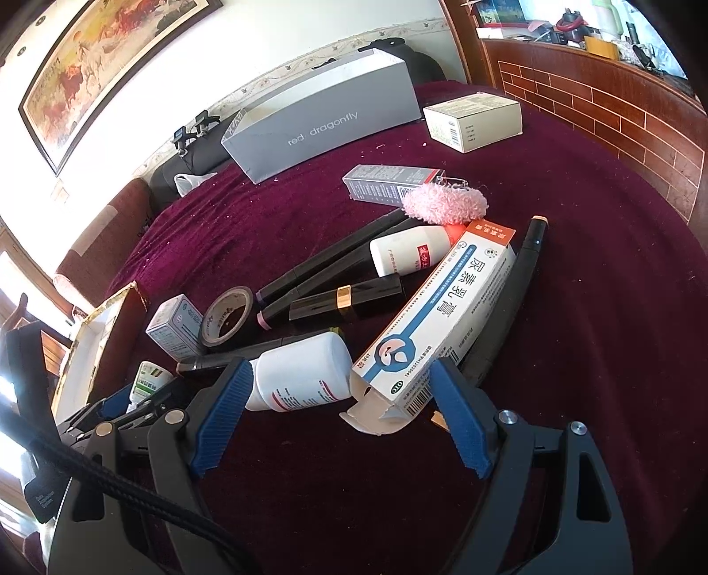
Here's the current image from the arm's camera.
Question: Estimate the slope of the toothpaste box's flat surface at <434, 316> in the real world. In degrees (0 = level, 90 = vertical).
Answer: 1 degree

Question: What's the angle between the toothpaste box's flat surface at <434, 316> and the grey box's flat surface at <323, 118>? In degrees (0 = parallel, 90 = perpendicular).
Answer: 80 degrees

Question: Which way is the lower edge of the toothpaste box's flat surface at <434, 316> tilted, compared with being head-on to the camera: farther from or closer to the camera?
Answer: closer

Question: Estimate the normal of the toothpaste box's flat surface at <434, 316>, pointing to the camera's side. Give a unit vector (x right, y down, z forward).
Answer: x=-0.34, y=-0.61, z=-0.72

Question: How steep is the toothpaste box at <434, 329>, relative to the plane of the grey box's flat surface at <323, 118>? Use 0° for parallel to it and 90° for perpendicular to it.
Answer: 40 degrees

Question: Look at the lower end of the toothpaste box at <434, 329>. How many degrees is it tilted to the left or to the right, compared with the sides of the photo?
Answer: left by 37 degrees

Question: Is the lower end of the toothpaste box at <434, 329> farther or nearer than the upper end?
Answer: nearer

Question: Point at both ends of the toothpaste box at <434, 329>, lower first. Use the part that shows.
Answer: <351, 426> and <504, 223>

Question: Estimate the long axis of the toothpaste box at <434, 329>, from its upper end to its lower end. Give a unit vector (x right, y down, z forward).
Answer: x=-0.66, y=0.71, z=-0.26

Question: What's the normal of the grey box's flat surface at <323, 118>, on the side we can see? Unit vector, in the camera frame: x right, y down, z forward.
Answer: x=0.14, y=0.84, z=-0.53

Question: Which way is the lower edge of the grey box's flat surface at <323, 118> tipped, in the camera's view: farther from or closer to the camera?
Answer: farther

